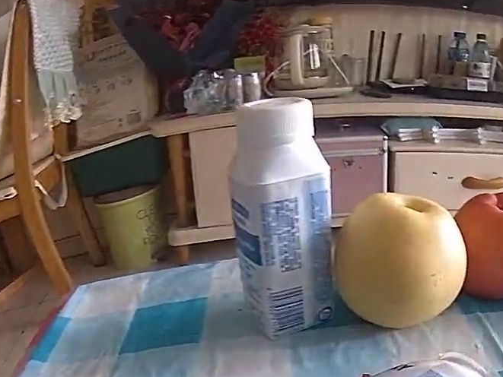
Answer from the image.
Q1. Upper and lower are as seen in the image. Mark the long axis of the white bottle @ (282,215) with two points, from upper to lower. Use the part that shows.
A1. (269,98) and (299,334)

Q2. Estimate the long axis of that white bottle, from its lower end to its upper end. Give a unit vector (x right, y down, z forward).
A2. [-0.15, -0.96, -0.22]

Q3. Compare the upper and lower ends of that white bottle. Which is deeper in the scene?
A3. Lower.

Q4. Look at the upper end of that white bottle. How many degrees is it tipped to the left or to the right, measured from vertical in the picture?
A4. Left by 7 deg.

